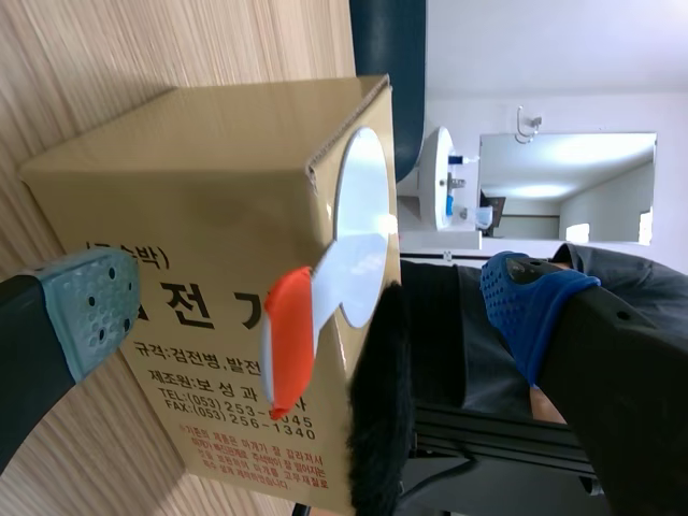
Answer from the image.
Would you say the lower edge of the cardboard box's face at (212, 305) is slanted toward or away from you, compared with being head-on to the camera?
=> Away from me
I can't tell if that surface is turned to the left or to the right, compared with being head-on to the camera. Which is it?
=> To the left
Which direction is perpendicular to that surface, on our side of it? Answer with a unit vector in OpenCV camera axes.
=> x=-0.29, y=0.55, z=-0.78
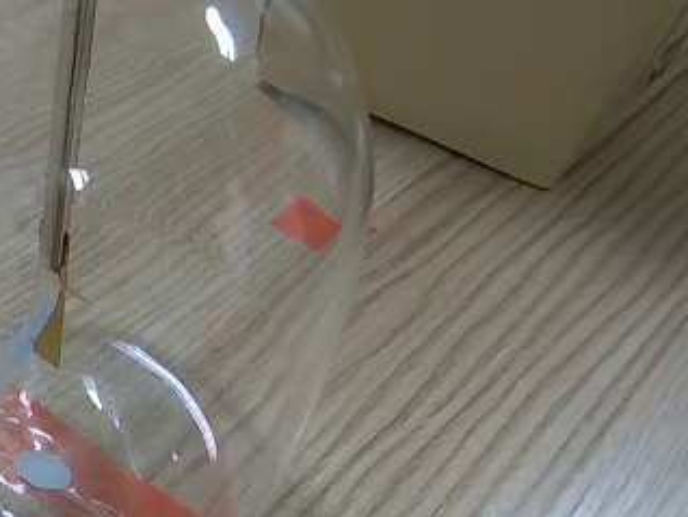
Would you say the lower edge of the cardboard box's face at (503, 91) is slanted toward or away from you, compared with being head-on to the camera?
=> Away from me
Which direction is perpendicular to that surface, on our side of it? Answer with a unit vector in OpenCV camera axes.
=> x=-0.47, y=0.34, z=-0.81
